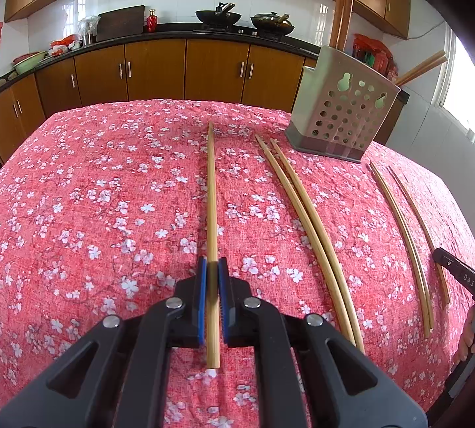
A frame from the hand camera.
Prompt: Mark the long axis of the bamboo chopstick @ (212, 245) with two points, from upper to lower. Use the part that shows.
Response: (210, 121) and (213, 368)

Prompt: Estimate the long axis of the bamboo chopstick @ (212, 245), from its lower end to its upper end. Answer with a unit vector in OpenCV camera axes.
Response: x=-0.09, y=-0.78, z=0.62

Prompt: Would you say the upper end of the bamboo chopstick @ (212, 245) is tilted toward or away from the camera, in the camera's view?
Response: away

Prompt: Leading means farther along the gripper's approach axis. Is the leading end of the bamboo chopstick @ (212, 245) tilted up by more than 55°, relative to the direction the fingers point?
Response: no

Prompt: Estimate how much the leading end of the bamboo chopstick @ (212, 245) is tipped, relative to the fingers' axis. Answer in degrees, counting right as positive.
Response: 0

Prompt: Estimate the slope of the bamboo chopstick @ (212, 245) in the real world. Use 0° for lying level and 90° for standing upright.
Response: 0°

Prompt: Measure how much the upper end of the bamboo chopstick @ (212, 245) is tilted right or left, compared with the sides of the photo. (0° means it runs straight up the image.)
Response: left by 1°

